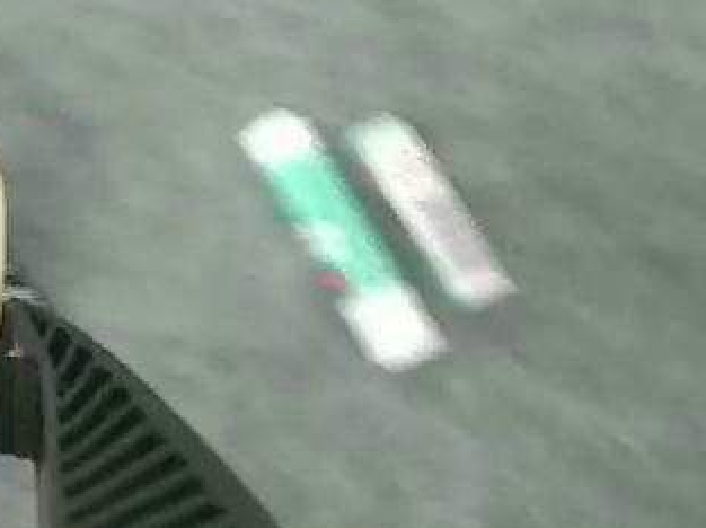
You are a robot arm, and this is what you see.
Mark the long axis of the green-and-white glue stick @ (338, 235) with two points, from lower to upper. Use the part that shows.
(412, 365) and (268, 113)
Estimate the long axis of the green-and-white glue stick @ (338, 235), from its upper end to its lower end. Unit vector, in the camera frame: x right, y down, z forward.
x=0.47, y=0.88, z=-0.03
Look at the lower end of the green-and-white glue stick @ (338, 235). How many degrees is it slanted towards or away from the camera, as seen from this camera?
3° towards
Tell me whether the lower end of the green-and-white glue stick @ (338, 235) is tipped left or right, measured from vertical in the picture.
right
